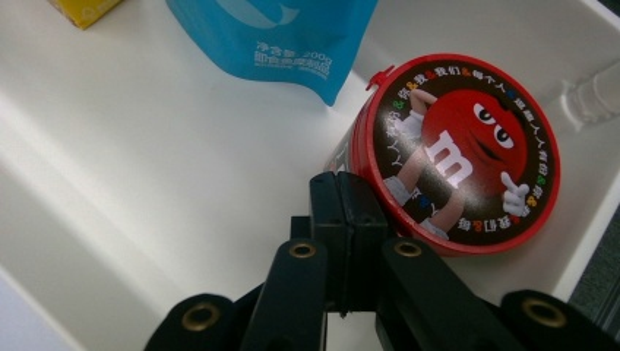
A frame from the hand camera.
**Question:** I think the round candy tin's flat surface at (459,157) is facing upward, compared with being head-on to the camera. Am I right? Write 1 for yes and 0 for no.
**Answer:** 1

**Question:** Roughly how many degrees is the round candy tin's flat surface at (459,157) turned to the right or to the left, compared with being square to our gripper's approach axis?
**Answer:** right by 1°

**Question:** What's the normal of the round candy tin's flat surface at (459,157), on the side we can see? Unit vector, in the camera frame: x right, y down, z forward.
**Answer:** x=0.02, y=-0.21, z=-0.98

